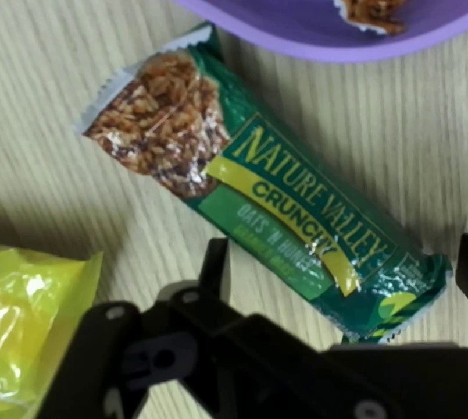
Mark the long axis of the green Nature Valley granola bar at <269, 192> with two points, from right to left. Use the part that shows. <417, 320> and <121, 63>
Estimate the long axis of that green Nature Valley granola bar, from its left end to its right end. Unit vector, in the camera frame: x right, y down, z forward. x=0.76, y=0.63, z=0.17
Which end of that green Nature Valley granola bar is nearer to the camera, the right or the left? left
